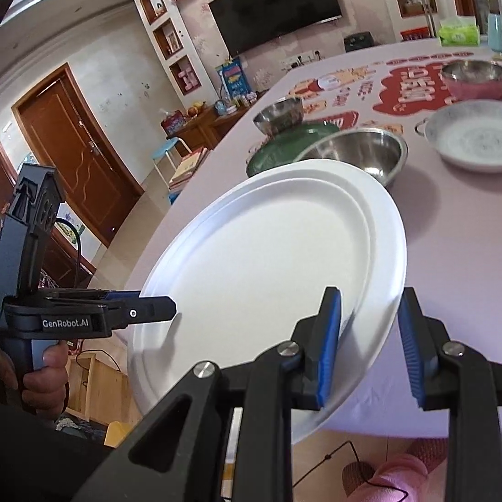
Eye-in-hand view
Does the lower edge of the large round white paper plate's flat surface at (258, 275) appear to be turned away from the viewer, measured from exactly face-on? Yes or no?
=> No
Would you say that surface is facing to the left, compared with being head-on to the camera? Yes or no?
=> Yes
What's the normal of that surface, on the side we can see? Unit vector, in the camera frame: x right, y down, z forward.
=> (-0.55, -0.58, -0.60)
